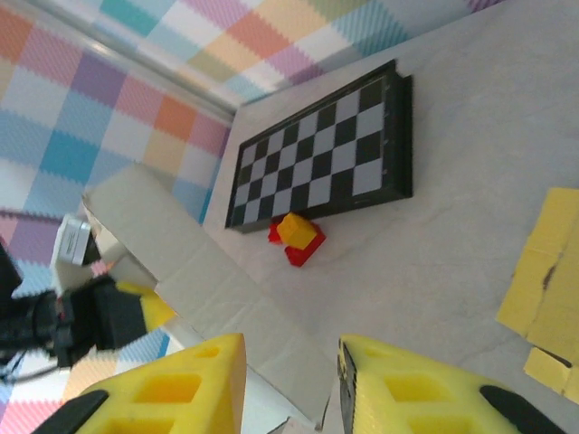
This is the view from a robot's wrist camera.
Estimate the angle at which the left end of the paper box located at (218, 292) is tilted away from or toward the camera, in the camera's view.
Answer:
5° toward the camera
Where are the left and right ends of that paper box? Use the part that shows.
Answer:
(102, 180) and (335, 404)
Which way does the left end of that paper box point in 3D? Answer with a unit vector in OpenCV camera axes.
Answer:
x=-0.71, y=-0.70, z=-0.07
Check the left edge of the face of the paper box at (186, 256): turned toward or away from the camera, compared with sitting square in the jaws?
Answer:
Toward the camera
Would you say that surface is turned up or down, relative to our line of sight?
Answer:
Up
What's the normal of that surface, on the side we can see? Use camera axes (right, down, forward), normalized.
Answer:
x=0.36, y=-0.30, z=-0.88
